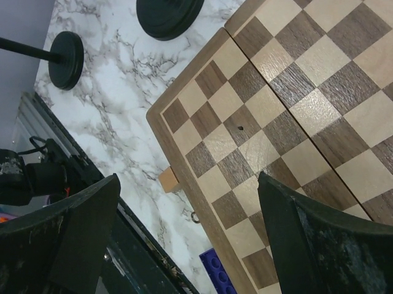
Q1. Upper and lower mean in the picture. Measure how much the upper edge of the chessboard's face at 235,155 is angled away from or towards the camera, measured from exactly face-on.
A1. 3 deg towards the camera

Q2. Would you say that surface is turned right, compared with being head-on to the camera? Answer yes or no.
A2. no

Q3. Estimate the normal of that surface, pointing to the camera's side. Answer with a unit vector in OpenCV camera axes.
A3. (-0.59, 0.01, -0.81)

